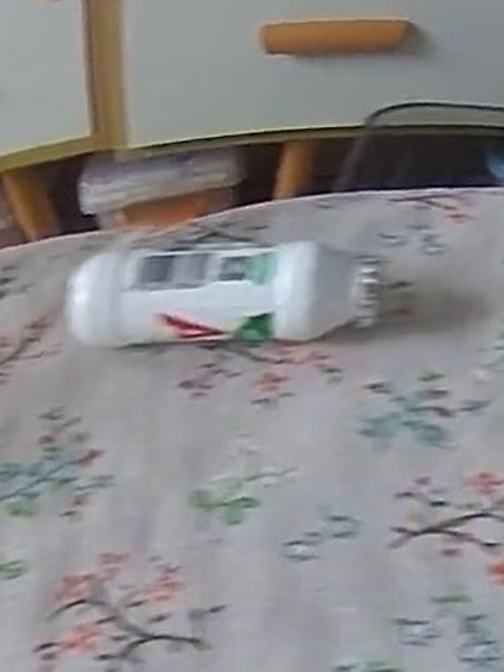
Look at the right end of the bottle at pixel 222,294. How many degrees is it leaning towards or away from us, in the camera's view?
towards by 12°

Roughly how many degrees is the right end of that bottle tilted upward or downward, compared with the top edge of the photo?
up by 2°

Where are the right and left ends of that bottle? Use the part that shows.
379,294 and 67,305

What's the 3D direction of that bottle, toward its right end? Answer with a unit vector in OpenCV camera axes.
[0.99, 0.03, -0.16]

